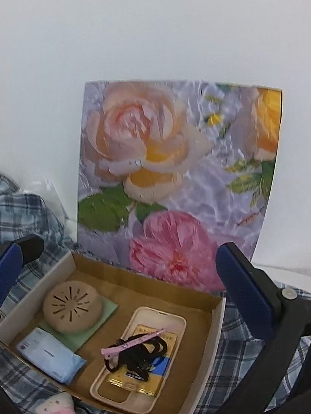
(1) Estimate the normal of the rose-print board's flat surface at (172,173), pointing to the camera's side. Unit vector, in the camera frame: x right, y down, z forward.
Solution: (-0.36, 0.26, -0.90)
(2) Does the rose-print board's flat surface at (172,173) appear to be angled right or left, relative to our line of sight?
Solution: left
